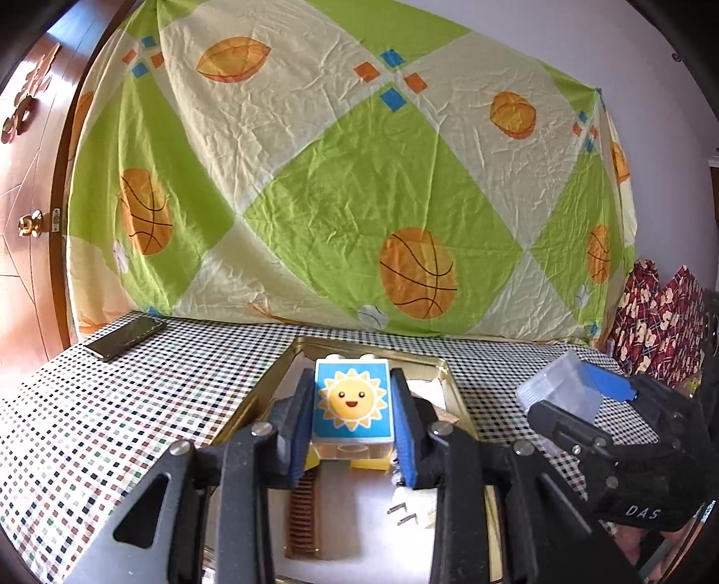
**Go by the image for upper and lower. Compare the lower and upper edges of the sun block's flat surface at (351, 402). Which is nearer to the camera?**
lower

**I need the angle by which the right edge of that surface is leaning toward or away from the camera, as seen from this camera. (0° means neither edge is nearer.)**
0 degrees

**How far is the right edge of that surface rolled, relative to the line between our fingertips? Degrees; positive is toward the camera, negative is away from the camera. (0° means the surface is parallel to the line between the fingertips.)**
1

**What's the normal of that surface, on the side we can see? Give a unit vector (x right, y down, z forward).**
(0.02, -0.68, -0.74)

